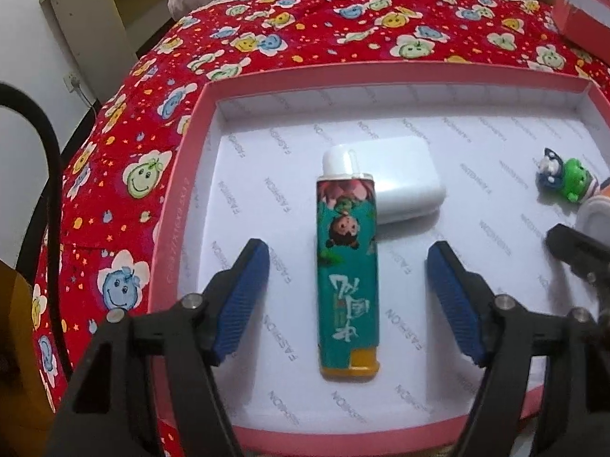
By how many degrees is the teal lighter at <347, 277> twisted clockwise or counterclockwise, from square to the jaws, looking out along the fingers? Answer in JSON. {"direction": "counterclockwise", "degrees": 2}
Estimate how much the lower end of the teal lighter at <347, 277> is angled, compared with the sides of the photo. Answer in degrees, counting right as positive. 2
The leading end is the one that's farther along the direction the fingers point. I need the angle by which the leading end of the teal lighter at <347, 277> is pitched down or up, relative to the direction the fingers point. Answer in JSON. {"direction": "up", "degrees": 60}
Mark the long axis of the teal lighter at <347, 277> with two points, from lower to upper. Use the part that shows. <350, 377> and <343, 174>
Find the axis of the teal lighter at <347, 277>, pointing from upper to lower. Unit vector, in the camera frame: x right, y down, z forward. [0.01, 1.00, -0.06]
